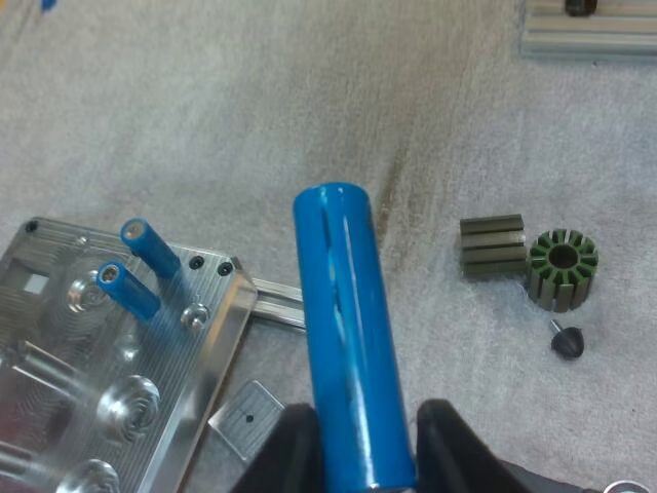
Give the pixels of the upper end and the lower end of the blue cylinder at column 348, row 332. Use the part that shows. column 329, row 183 and column 369, row 492
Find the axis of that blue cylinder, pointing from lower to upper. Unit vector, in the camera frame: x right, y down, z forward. [-0.11, -0.89, 0.45]
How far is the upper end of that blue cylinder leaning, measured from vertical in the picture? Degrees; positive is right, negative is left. -7
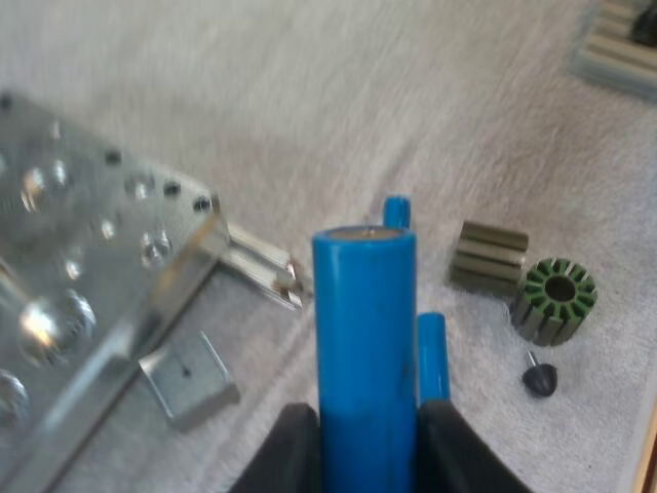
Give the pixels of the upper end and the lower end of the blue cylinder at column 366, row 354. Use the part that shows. column 363, row 226 and column 369, row 492
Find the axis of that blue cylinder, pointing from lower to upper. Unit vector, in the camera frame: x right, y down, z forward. [-0.03, -0.98, -0.18]
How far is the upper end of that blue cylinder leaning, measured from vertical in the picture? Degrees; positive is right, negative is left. -1
